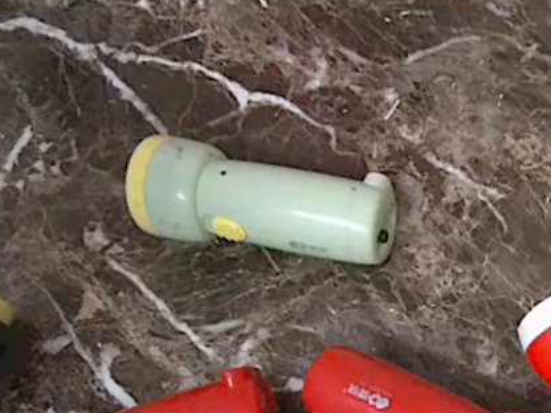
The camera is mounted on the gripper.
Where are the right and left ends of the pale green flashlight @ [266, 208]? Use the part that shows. [394, 233] and [125, 180]
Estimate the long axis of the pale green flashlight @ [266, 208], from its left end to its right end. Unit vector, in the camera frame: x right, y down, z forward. x=0.91, y=0.14, z=-0.40
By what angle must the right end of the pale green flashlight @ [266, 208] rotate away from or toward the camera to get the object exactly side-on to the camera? Turn it away from the camera by 25°.
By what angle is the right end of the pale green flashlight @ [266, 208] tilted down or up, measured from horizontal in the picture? Down by 11°.
